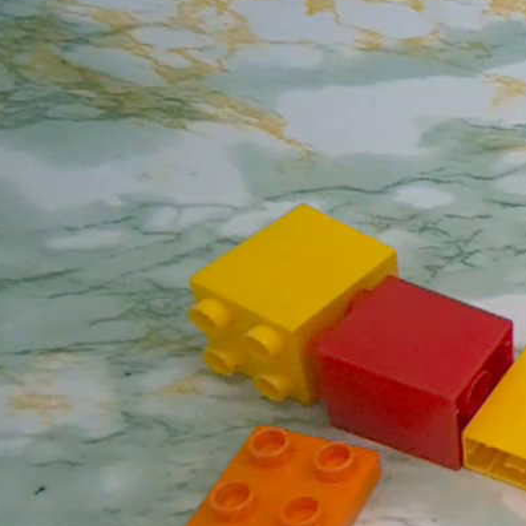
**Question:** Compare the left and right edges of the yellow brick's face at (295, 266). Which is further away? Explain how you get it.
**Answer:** Normal (right, down, forward): [-0.16, -0.75, -0.64]
Result: left

